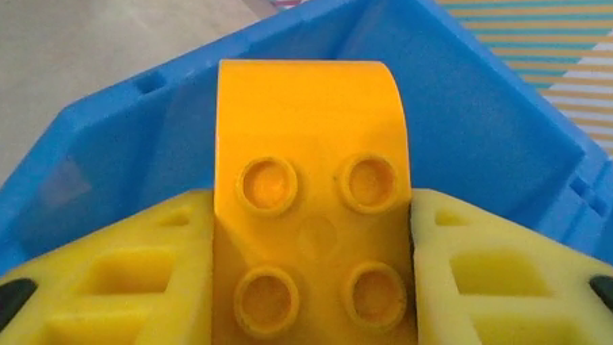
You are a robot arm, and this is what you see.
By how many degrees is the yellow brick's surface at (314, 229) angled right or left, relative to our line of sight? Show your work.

Normal (right, down, forward): x=0.17, y=-0.04, z=-0.99
Result: 10 deg right

